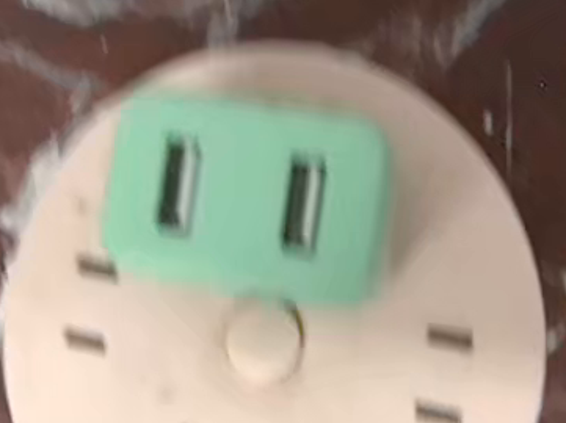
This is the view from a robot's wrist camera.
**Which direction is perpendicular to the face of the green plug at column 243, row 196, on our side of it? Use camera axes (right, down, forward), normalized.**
[-0.16, -0.02, -0.99]

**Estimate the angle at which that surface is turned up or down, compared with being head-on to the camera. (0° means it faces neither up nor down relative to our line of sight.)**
2° up

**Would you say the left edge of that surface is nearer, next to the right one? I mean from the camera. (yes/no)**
no

